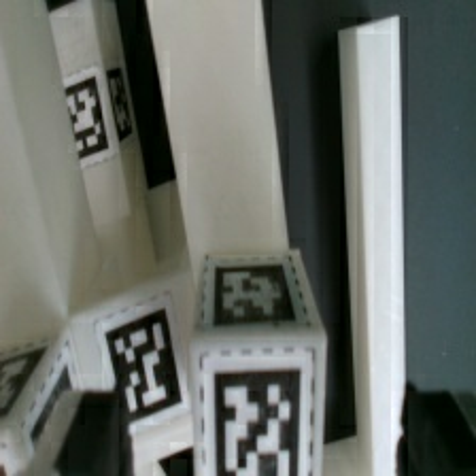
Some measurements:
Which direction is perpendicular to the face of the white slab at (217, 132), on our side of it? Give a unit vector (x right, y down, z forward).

(0.02, 0.30, -0.95)

